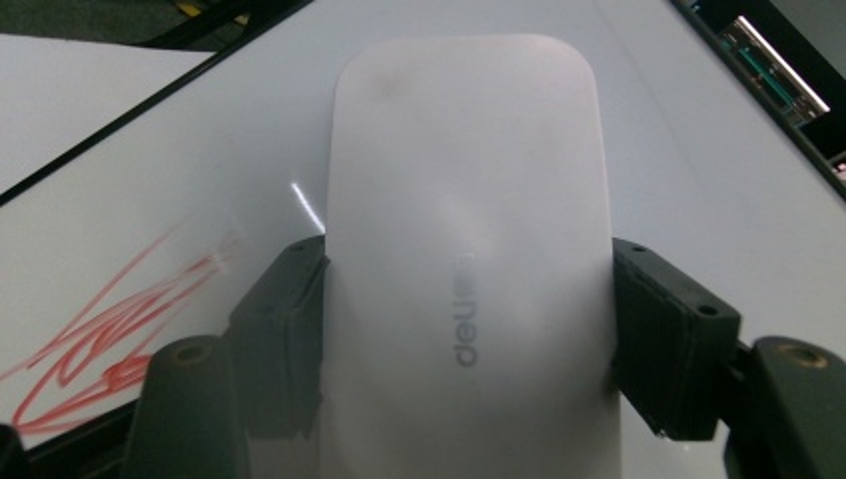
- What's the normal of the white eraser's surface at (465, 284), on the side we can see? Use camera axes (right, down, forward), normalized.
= (-0.06, -0.20, -0.98)
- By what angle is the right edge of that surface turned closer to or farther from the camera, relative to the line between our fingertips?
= Closer to the camera by 4 degrees
